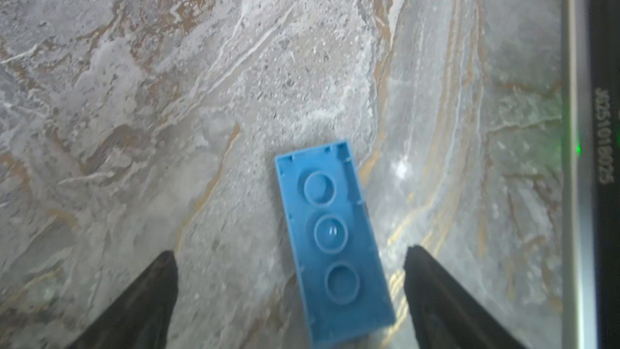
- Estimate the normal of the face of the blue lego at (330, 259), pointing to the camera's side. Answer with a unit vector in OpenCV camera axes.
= [0.07, -0.10, -0.99]
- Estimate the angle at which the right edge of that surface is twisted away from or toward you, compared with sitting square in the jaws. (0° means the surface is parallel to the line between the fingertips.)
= 0 deg
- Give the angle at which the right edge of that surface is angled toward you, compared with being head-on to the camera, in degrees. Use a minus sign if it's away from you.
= -8
